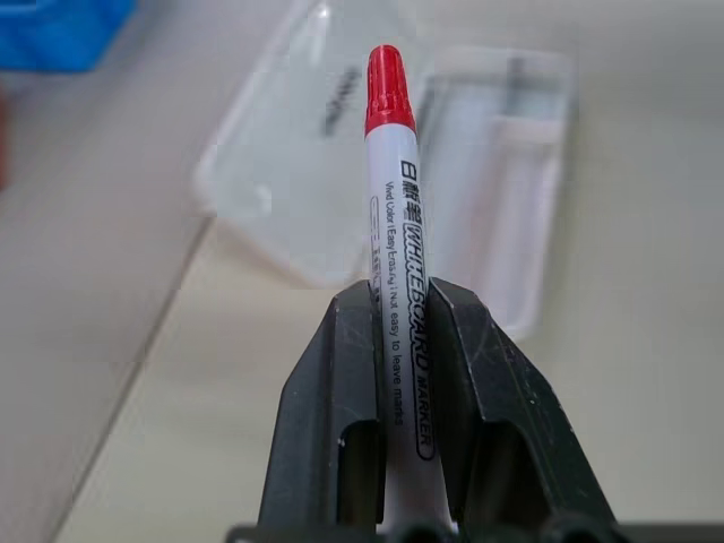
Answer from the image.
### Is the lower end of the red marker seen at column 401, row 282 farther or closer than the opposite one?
Closer

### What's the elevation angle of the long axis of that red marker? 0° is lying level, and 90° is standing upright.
1°

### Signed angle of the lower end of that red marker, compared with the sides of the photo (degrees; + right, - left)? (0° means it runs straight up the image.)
4

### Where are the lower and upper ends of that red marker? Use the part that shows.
column 418, row 525 and column 384, row 45

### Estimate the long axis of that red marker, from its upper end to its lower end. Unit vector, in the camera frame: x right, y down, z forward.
x=0.02, y=0.89, z=-0.45

